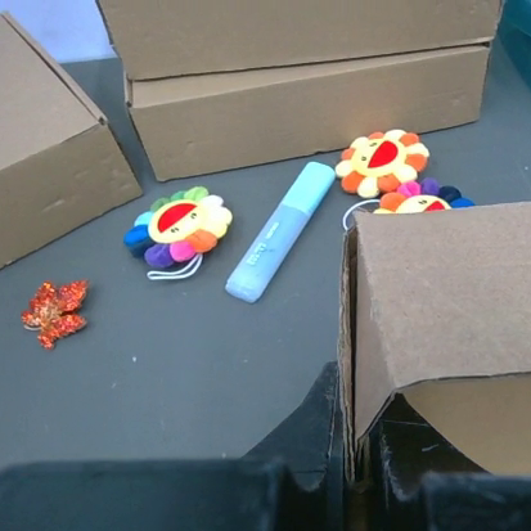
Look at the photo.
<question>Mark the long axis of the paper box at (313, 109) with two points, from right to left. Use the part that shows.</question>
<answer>(487, 81) and (138, 138)</answer>
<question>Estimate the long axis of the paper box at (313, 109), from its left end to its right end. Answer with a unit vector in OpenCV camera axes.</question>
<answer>[0.98, -0.20, -0.03]</answer>
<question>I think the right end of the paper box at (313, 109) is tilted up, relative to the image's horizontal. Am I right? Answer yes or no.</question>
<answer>yes</answer>
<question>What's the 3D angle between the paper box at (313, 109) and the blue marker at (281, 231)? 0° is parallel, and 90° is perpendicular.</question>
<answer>52°</answer>
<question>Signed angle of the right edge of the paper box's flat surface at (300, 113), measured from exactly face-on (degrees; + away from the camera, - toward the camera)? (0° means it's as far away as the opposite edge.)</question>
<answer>11</answer>
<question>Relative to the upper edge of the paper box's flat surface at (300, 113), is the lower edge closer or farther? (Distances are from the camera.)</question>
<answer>farther</answer>
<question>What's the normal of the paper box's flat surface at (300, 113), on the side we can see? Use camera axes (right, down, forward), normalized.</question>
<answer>[0.12, 0.68, -0.72]</answer>
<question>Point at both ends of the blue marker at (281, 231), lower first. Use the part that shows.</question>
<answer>(238, 299) and (324, 163)</answer>
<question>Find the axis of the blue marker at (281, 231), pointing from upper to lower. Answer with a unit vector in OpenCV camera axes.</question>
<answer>[-0.48, 0.77, -0.43]</answer>
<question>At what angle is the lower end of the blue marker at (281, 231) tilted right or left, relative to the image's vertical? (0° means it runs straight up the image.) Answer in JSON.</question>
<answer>{"direction": "left", "degrees": 32}</answer>
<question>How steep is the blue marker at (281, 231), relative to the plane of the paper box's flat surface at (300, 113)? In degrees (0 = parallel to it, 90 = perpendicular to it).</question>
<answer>50°</answer>
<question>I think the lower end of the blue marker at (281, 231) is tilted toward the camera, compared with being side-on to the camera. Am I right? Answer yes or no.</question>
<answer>yes</answer>
